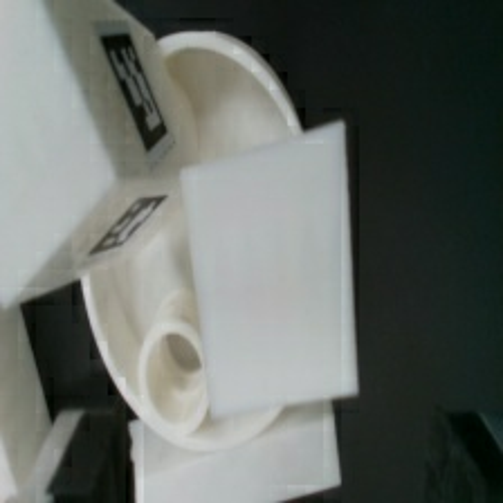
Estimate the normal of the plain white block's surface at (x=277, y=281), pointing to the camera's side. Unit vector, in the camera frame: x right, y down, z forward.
(-0.04, 0.34, -0.94)
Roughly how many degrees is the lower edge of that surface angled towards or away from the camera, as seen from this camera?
22° away from the camera
